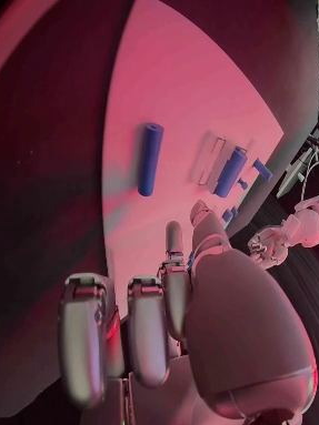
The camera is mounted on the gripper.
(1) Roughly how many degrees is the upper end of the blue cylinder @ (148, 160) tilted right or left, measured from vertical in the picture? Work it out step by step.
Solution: Ends: upper (154, 123); lower (144, 195)
Result: 8° right
